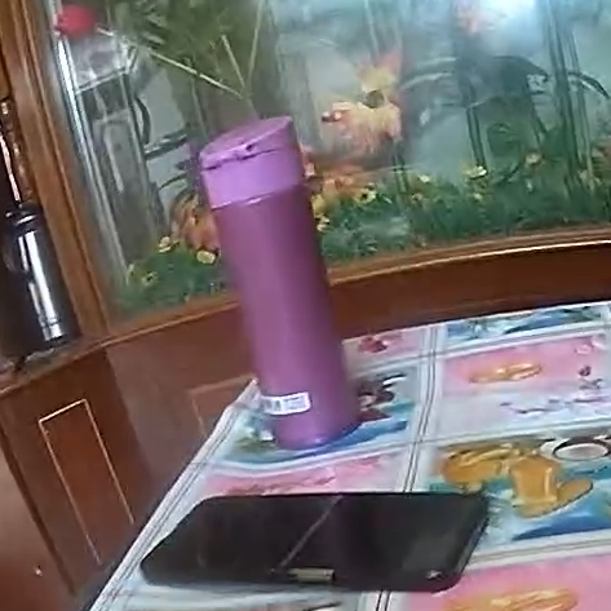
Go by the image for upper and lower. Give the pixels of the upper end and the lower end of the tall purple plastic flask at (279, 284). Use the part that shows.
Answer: (244, 124) and (318, 445)
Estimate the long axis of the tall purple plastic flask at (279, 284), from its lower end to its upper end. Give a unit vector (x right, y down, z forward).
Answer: [-0.23, -0.96, -0.18]
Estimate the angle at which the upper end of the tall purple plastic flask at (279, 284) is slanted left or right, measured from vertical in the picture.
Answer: Left by 13 deg.
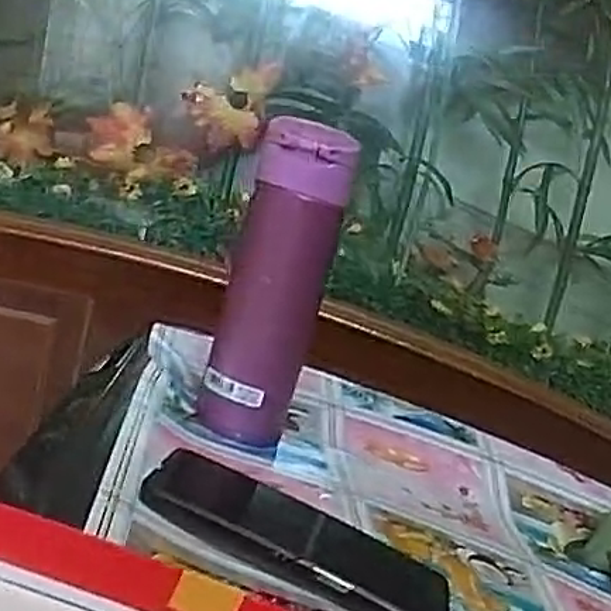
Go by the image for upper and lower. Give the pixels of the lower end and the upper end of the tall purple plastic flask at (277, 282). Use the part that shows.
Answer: (233, 441) and (314, 122)
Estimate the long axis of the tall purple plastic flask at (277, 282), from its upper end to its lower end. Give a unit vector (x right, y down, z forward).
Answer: [-0.29, 0.95, 0.14]
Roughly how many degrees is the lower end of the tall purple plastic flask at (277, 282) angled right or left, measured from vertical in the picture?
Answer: Left by 14 deg.
